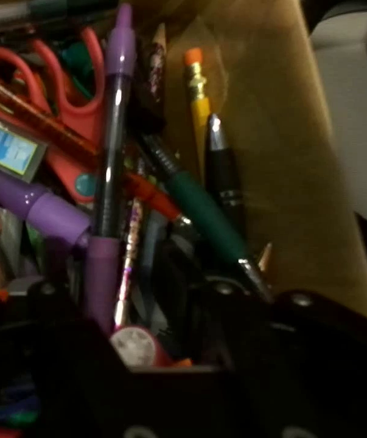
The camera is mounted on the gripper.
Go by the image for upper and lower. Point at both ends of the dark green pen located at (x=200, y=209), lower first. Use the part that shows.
(x=274, y=299) and (x=133, y=128)
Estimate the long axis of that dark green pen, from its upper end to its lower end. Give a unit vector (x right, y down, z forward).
(0.58, 0.78, -0.21)
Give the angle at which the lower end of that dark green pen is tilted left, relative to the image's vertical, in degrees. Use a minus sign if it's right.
-39
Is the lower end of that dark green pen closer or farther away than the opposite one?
closer
